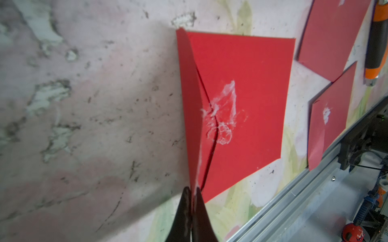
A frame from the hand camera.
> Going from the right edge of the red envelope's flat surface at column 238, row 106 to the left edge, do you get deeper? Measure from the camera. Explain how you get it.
Normal (right, down, forward): (0.48, 0.28, -0.83)
Result: no
